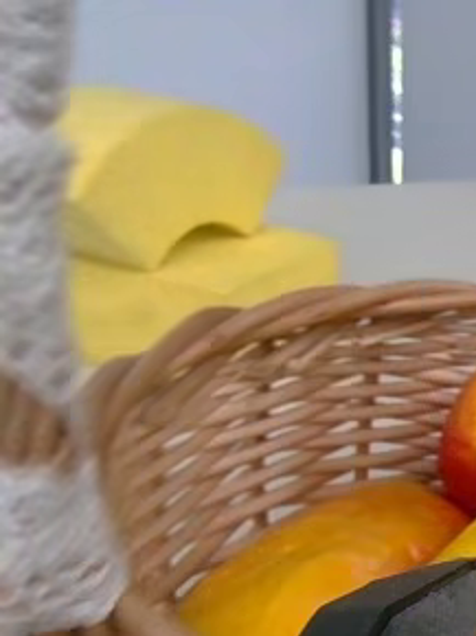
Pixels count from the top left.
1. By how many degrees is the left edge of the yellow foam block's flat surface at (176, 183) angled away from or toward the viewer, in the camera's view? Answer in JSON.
{"direction": "toward", "degrees": 48}
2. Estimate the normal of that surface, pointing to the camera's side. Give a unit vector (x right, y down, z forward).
[0.77, 0.05, -0.64]
